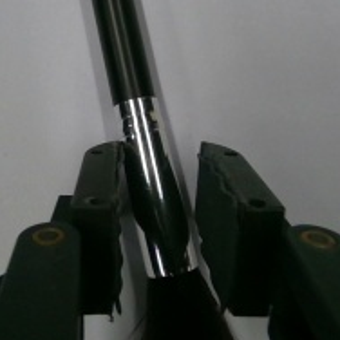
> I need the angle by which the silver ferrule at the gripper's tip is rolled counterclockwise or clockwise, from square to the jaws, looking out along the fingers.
14 degrees counterclockwise
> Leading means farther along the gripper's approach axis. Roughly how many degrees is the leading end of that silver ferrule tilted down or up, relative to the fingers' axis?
67 degrees up
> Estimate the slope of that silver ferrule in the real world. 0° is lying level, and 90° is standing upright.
1 degree
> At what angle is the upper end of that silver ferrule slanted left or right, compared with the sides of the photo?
13 degrees left
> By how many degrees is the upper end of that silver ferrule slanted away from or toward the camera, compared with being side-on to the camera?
2 degrees toward the camera
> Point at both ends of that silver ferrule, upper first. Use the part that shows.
(134, 98) and (175, 274)
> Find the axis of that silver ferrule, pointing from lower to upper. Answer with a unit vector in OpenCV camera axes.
(-0.23, -0.97, -0.01)
